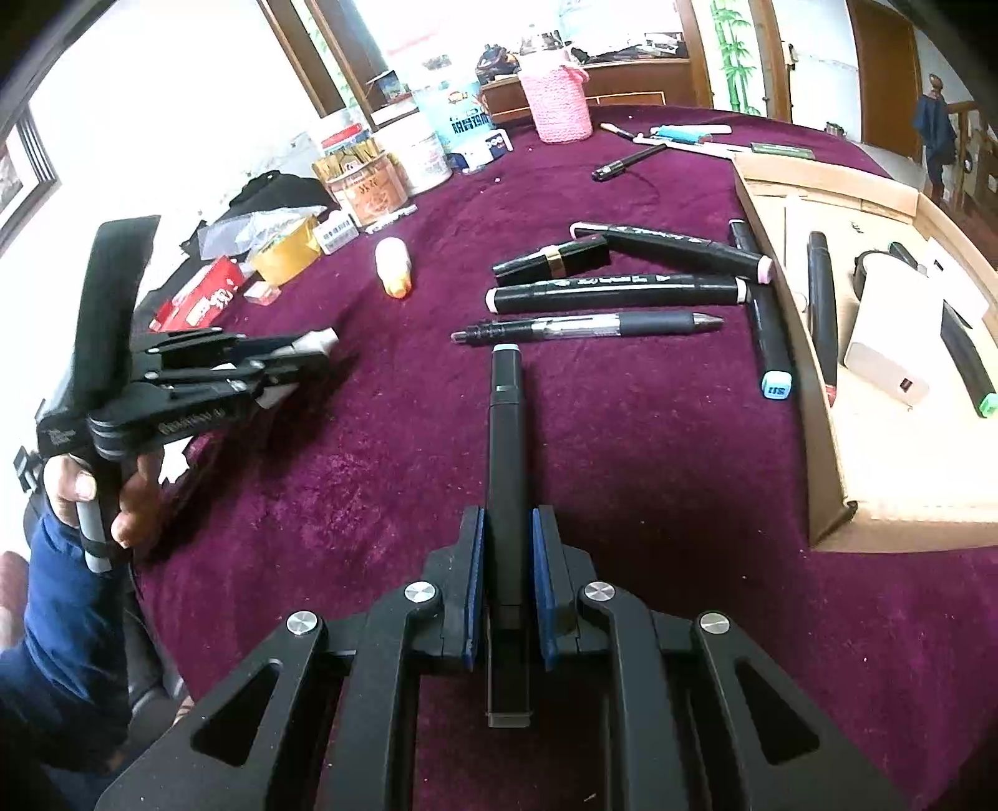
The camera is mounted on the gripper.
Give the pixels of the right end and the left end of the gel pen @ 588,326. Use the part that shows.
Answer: 724,323 and 451,338
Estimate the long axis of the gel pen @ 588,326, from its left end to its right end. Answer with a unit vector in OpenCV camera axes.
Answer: (0.93, -0.02, -0.36)
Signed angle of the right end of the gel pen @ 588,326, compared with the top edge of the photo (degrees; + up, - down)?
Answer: 3
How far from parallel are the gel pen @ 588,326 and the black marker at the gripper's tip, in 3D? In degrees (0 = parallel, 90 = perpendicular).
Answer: 79°
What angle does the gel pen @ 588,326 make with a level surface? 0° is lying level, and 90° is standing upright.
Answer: 0°
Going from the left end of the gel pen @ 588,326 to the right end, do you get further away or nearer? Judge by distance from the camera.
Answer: nearer
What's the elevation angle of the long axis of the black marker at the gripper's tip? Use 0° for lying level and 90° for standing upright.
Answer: 0°
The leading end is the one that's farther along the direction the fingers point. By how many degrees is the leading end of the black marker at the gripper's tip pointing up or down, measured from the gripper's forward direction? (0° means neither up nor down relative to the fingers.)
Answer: up by 39°
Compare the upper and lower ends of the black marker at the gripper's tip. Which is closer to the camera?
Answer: the lower end
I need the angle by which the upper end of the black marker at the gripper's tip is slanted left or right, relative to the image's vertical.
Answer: 0°
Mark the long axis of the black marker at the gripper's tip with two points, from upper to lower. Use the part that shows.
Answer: 509,345 and 508,727
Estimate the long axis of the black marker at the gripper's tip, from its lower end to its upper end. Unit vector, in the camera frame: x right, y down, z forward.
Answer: (0.01, -0.79, 0.62)
